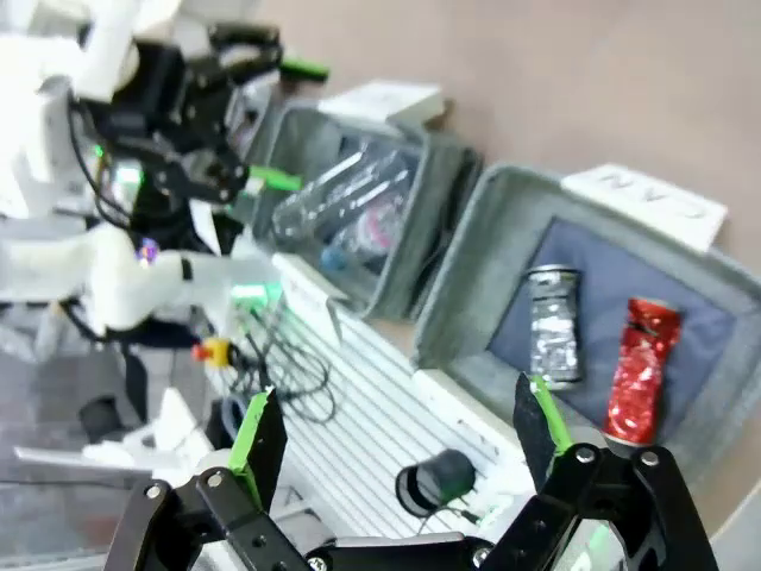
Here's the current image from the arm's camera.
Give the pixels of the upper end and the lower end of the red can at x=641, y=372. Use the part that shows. x=656, y=300 and x=621, y=442
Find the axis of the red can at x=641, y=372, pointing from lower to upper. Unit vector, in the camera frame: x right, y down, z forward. [0.19, -0.98, -0.04]
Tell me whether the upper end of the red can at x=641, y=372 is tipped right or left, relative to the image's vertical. right
